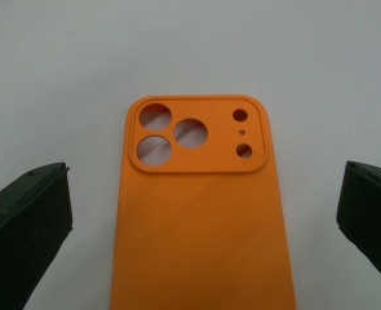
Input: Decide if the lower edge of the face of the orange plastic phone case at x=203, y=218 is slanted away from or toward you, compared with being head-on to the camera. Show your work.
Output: Normal (right, down, forward): [0.02, -0.40, -0.92]
Result: Toward.
